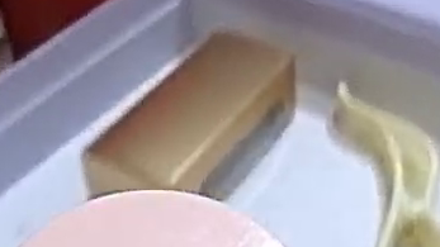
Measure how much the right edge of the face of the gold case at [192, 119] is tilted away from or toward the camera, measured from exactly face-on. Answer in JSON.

{"direction": "toward", "degrees": 8}

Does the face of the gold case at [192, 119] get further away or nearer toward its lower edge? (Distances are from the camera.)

nearer

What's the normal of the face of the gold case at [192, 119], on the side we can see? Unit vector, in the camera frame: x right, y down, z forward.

x=-0.06, y=-0.75, z=-0.66

